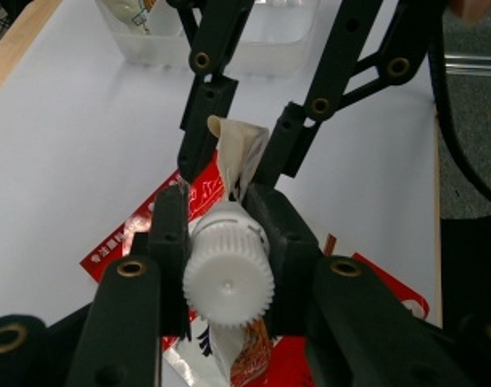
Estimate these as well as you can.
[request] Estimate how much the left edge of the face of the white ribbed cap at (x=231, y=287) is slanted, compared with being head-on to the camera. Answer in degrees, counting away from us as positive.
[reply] -5
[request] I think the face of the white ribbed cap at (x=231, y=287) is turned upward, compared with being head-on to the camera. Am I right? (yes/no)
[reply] No.
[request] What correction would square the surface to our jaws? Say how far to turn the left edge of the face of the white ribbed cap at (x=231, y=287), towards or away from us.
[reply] Turn it 3 degrees towards us.
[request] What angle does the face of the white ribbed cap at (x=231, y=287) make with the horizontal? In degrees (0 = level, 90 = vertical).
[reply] 39 degrees.
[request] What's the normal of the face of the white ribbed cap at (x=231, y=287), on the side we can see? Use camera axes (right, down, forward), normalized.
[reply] (0.13, 0.17, -0.98)
